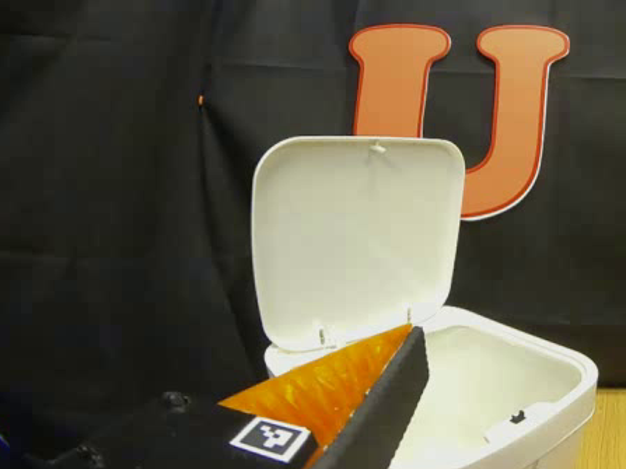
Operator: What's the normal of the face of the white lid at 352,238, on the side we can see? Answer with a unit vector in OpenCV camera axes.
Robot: x=0.44, y=0.31, z=-0.84
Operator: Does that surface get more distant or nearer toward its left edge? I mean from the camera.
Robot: Nearer
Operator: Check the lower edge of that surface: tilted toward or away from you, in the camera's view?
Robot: Away from me
